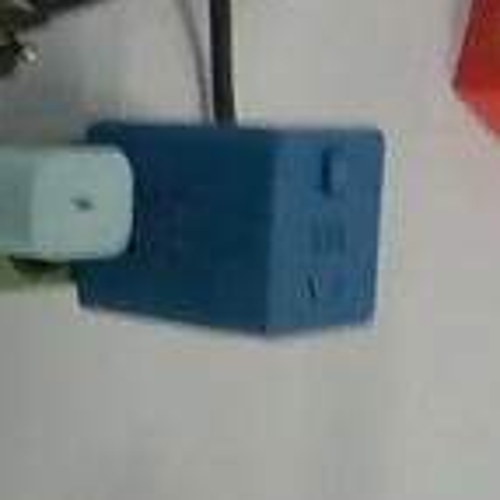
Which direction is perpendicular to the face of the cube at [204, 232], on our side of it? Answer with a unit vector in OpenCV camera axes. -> x=-0.47, y=0.04, z=-0.88
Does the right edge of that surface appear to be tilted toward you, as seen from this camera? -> yes
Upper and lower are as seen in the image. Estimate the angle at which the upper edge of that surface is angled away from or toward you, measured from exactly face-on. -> toward by 2 deg
